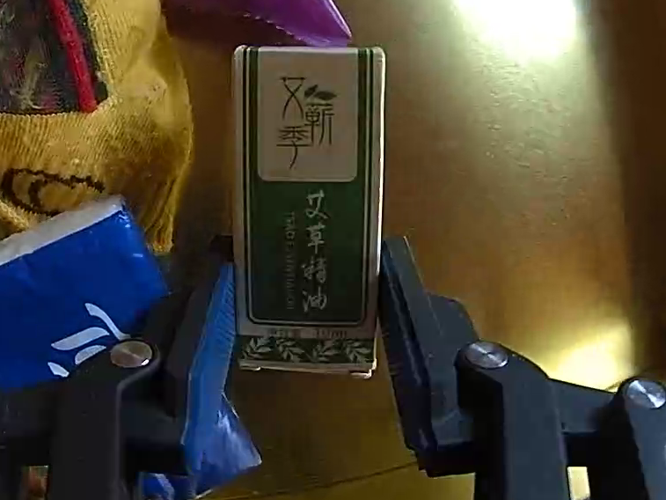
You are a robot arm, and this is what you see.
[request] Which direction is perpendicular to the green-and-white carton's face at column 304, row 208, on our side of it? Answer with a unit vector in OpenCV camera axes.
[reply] (0.01, 0.25, -0.97)
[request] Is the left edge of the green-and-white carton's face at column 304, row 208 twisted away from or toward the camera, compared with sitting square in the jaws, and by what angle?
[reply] Away by 3°
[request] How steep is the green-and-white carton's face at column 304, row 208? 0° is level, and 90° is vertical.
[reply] 20°
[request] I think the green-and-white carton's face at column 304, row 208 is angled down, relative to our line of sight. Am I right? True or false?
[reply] True
